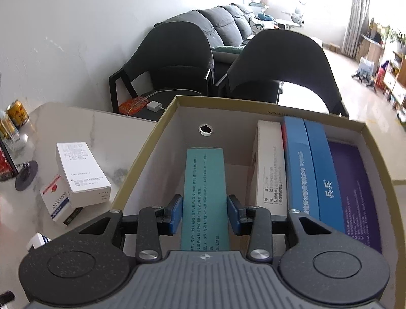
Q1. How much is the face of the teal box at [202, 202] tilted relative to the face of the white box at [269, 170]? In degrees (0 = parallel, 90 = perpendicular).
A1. 7 degrees

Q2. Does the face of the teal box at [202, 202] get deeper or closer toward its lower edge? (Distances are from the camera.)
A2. closer

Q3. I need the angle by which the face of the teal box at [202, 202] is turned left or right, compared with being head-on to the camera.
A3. 2 degrees left

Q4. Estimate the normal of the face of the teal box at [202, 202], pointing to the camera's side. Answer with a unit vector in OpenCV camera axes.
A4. (-0.02, -0.56, -0.83)

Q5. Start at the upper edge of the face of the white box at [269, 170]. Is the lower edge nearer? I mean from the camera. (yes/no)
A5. yes

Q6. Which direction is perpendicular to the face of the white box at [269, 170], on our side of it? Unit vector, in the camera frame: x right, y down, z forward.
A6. (-0.08, -0.65, -0.76)

